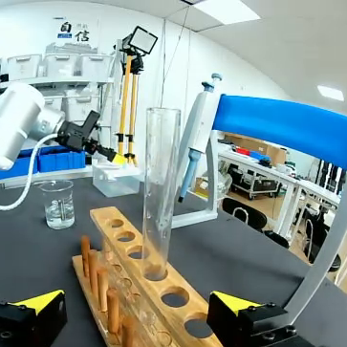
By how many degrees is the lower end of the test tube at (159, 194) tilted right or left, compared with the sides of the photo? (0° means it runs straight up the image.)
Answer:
left by 4 deg
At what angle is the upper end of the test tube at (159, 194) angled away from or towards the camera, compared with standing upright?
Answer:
away from the camera by 1 deg
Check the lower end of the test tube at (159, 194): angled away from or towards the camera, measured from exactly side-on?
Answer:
away from the camera
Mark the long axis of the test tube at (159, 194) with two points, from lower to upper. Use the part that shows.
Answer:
(152, 279) and (164, 108)
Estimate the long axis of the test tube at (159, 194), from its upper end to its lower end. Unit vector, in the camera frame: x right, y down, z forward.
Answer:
x=-0.08, y=0.97, z=0.23
